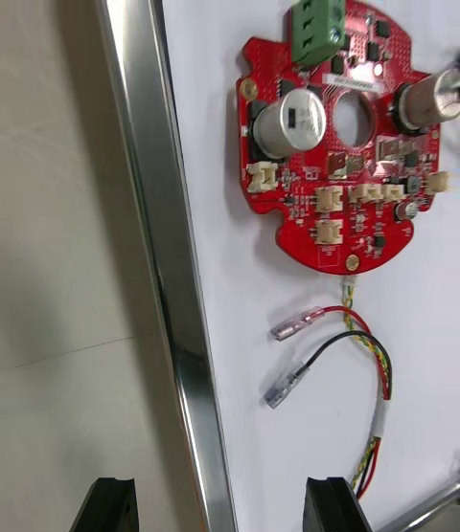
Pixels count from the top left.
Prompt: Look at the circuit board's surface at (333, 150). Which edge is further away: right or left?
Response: the right edge

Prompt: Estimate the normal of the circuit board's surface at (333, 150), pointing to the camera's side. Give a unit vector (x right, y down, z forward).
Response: [0.41, 0.04, -0.91]

